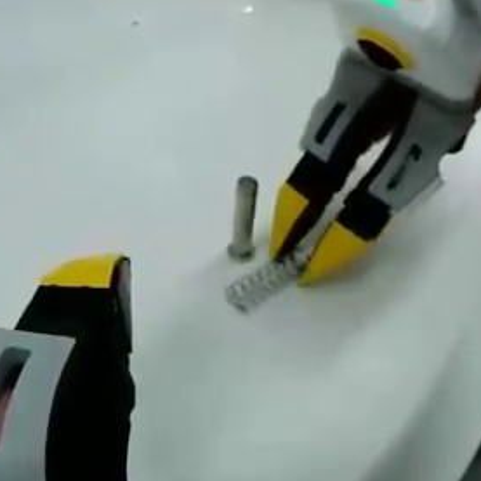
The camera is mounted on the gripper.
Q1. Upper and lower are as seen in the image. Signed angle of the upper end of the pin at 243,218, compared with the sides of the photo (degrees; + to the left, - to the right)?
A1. -7

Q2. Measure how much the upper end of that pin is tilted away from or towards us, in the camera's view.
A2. 47° towards us

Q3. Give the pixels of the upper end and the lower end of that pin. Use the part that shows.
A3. 249,175 and 239,261

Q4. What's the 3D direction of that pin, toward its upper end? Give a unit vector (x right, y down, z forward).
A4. [0.08, -0.64, -0.77]

